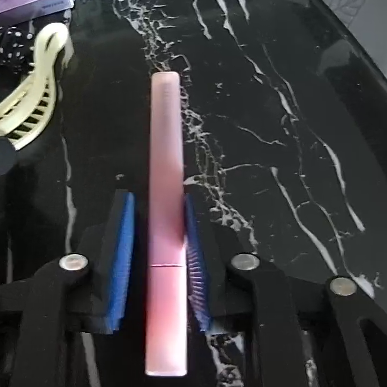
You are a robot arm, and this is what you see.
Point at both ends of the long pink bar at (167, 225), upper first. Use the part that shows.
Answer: (165, 71) and (167, 376)
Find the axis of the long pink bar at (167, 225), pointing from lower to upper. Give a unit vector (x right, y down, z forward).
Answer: [-0.05, -0.93, 0.36]
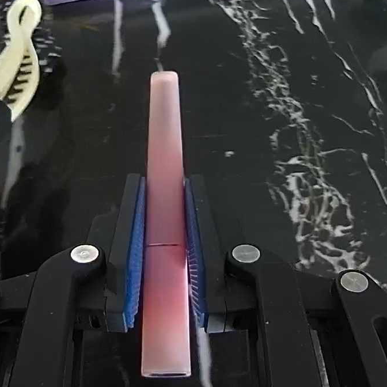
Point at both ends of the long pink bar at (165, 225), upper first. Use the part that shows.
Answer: (164, 72) and (167, 376)
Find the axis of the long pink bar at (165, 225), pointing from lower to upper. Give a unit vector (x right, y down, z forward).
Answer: [-0.05, -0.88, 0.47]
